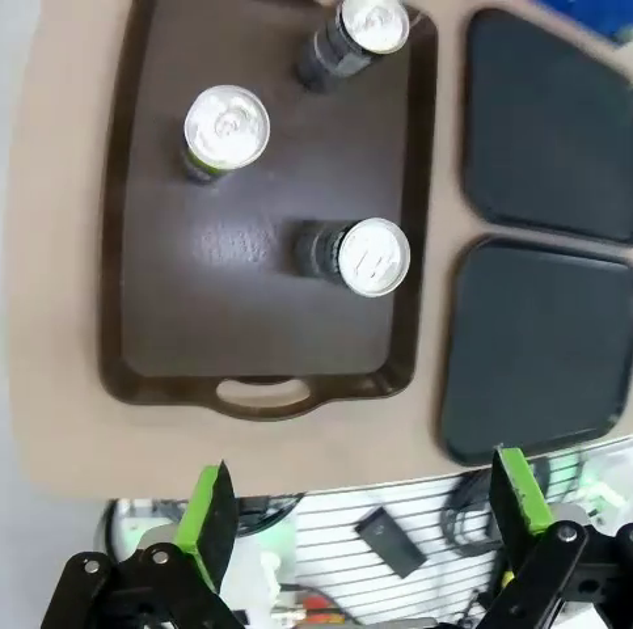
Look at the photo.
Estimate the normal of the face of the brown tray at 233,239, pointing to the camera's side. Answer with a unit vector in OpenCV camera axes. x=0.30, y=0.16, z=-0.94
